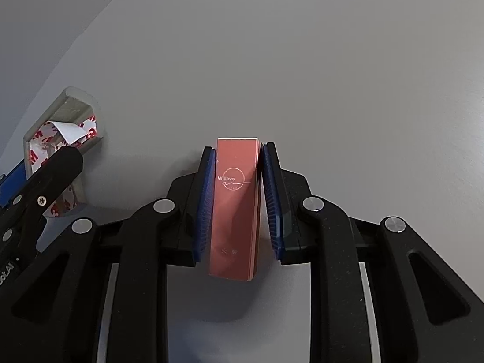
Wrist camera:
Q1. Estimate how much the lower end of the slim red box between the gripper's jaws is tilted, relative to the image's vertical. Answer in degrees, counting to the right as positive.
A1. -2

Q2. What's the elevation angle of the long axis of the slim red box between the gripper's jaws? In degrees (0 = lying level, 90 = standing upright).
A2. 2 degrees

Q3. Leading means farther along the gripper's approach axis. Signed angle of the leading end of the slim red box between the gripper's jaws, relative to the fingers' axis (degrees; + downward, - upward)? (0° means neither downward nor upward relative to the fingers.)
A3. -50

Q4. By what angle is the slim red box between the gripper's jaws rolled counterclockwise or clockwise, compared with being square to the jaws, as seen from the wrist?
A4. CW by 2 degrees

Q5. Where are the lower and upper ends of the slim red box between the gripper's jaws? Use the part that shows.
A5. column 234, row 280 and column 238, row 138

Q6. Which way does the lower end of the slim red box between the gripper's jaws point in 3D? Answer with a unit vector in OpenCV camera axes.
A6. (-0.02, 1.00, -0.09)

